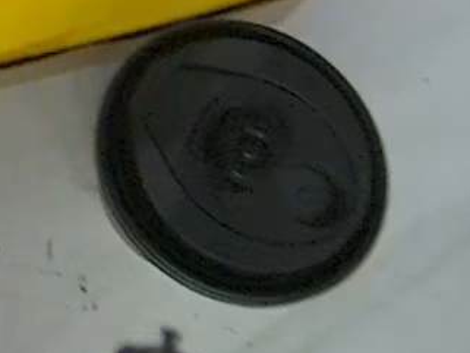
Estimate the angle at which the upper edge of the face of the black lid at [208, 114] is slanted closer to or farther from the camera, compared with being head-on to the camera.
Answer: farther by 7 degrees
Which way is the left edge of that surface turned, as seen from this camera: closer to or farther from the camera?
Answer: closer
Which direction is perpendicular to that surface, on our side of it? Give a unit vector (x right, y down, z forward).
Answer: [0.26, -0.07, -0.96]
